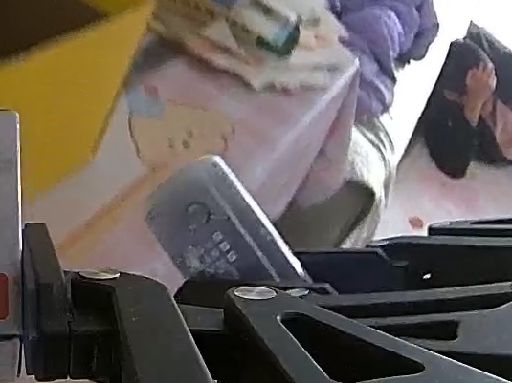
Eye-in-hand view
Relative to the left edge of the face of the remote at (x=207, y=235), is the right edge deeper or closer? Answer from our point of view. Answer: closer
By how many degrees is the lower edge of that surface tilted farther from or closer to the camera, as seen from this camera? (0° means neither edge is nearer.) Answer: farther by 11°
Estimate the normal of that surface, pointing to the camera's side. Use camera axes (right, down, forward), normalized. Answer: [-0.36, 0.13, -0.92]
